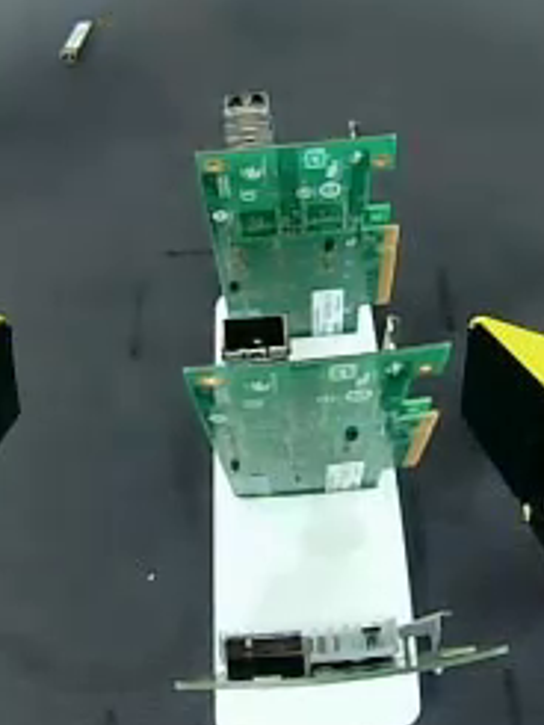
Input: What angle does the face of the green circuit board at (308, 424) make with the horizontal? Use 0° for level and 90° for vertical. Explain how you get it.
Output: Normal (right, down, forward): x=0.03, y=0.89, z=-0.46
Up: x=-0.09, y=-0.45, z=-0.89
Result: 90°
